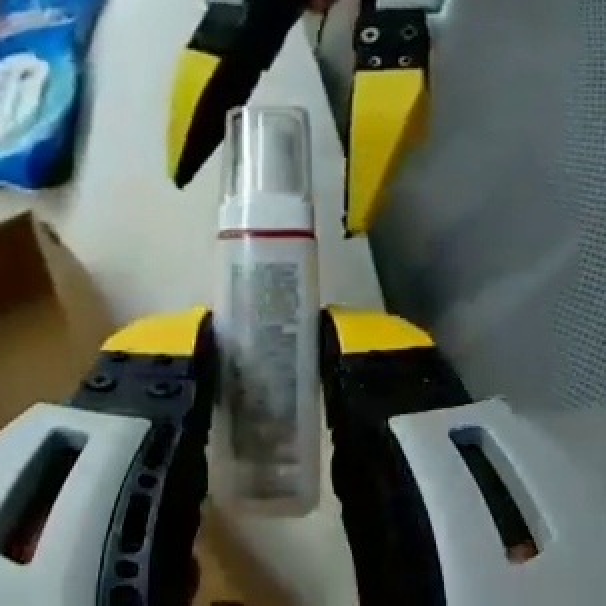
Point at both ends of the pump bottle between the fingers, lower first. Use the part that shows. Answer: (276, 516) and (263, 104)
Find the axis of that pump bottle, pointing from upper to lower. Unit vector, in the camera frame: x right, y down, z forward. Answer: (0.05, 1.00, -0.08)
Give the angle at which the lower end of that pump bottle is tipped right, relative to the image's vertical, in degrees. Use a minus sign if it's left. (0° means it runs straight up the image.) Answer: 2
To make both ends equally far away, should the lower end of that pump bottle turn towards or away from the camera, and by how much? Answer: Turn it 5° away from the camera
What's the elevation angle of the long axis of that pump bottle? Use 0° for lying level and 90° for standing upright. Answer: 11°
